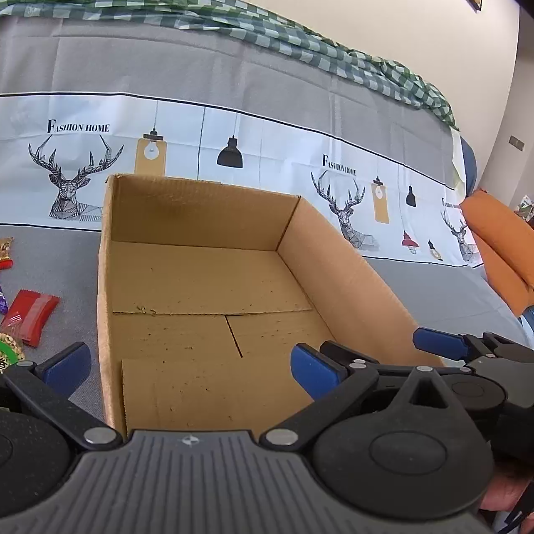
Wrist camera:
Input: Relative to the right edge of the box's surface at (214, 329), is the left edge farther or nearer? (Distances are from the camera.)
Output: Nearer.
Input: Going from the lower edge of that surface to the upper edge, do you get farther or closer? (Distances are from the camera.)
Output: Farther.
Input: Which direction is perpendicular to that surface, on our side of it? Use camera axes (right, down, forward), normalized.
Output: x=0.35, y=-0.77, z=-0.53
